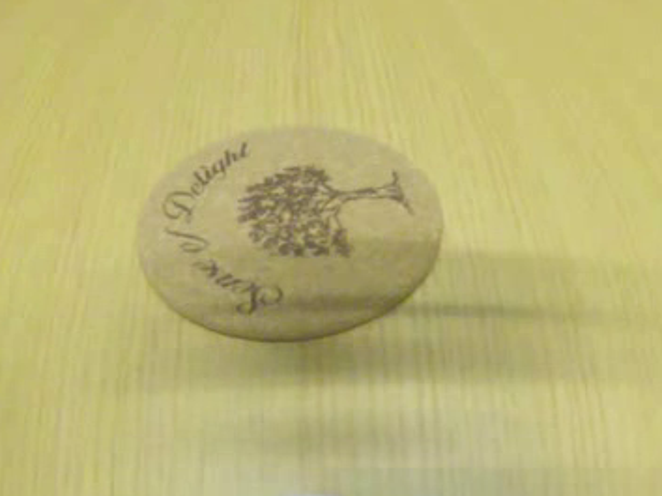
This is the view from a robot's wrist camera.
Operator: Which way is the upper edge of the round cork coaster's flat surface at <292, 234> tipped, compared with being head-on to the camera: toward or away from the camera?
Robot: Away from the camera.
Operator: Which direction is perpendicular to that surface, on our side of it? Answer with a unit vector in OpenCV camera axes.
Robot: x=0.02, y=-0.57, z=-0.82
